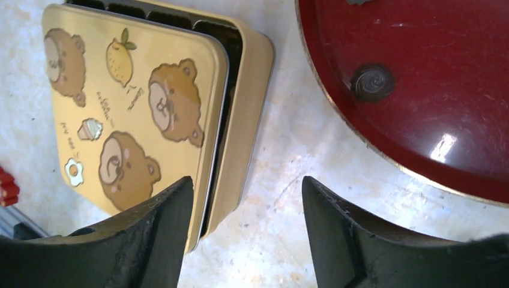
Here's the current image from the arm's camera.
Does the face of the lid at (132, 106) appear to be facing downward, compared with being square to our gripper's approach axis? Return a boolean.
False
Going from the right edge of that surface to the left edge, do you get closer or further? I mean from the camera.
Further
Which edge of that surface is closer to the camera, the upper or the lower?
The upper edge
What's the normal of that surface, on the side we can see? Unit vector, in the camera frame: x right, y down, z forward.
x=-0.42, y=0.24, z=-0.87
